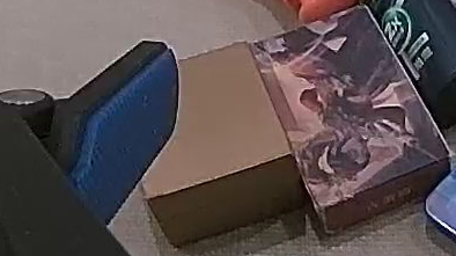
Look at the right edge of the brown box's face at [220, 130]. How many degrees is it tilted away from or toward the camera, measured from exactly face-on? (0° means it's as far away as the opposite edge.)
Toward by 11°
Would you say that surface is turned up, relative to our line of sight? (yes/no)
Yes
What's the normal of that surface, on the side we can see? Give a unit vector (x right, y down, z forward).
[-0.15, -0.53, -0.84]
